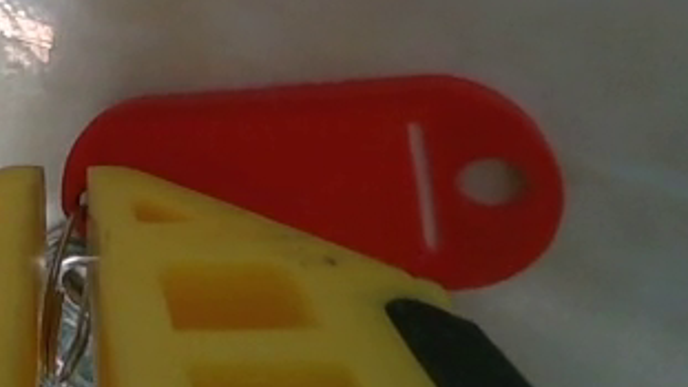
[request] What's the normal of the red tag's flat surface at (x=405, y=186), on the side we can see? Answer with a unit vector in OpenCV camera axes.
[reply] x=-0.01, y=0.52, z=-0.86
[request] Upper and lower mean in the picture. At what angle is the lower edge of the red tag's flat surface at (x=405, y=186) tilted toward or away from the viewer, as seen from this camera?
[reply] away by 31 deg
